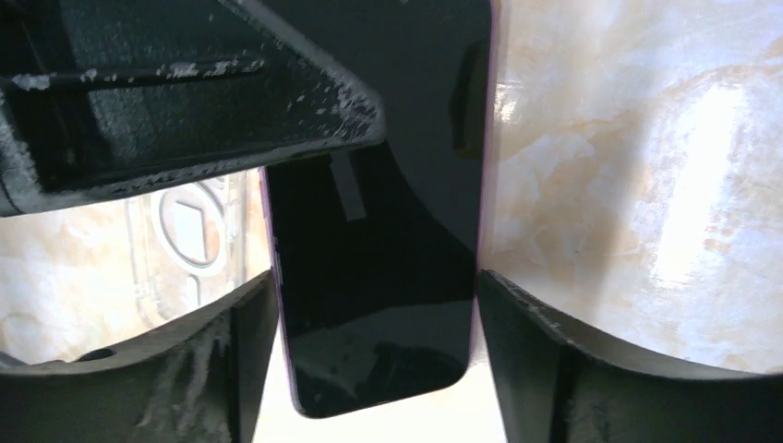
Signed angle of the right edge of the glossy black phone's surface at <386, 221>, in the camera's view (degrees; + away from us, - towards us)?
11

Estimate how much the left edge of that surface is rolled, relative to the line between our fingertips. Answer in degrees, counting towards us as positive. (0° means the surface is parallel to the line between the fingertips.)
11

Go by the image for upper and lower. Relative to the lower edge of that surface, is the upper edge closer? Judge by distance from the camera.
Yes.

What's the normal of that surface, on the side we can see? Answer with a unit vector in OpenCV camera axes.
x=0.20, y=0.30, z=-0.93

